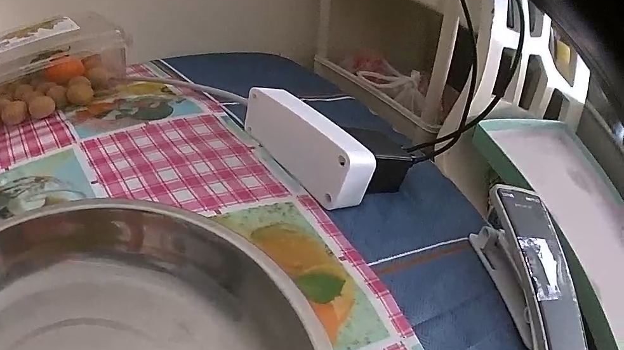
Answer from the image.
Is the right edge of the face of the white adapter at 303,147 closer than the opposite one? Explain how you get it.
Normal (right, down, forward): (-0.73, 0.07, -0.68)
Result: yes
